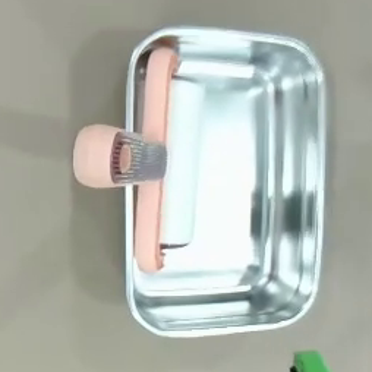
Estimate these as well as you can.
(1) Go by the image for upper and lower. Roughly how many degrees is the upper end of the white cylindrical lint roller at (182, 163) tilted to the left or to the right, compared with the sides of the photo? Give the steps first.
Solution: Ends: upper (188, 79); lower (175, 247)
Result: right by 4 deg
